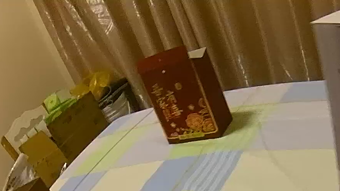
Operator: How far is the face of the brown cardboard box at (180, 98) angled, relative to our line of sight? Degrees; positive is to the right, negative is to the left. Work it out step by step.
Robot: Normal (right, down, forward): x=-0.48, y=0.39, z=-0.79
Result: -30
